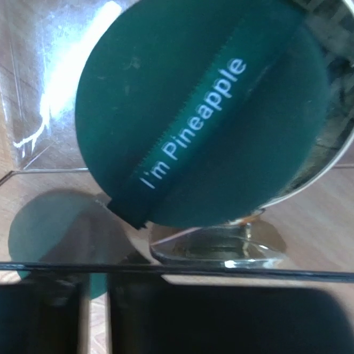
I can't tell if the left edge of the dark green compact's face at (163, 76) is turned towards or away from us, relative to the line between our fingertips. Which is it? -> Away
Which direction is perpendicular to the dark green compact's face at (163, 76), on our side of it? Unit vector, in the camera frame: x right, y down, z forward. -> [0.02, 0.28, -0.96]
